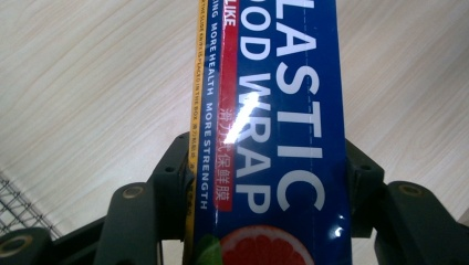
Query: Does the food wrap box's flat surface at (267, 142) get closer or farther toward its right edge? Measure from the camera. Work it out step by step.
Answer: Normal (right, down, forward): [0.09, -0.25, -0.96]
Result: farther
